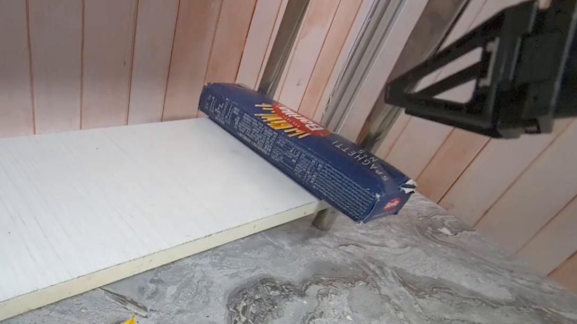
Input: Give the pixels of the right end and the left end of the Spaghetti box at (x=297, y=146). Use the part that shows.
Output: (x=398, y=211) and (x=204, y=86)
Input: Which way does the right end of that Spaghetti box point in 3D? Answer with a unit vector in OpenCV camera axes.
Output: (0.73, 0.50, -0.47)
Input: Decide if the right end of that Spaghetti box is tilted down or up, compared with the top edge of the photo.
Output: Down
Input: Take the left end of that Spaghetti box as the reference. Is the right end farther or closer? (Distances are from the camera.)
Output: Closer
